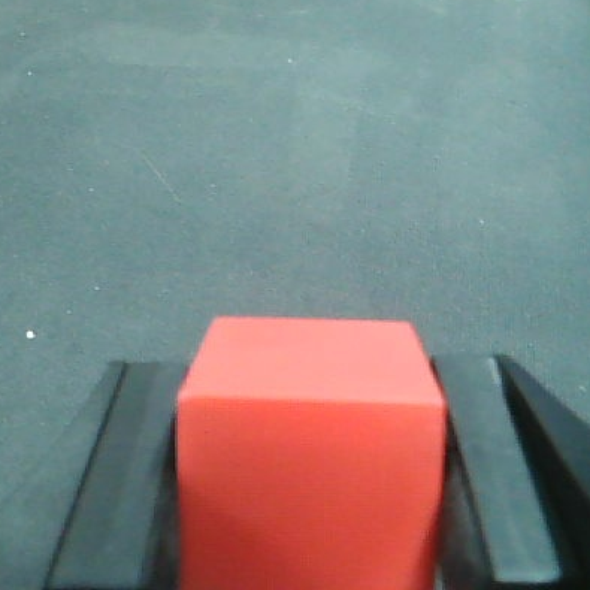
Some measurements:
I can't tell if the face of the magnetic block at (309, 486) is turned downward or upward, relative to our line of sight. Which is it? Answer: downward
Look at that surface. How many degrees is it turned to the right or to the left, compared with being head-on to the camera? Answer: 3° to the right
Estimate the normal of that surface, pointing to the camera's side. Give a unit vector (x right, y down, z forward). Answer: x=0.02, y=0.36, z=-0.93
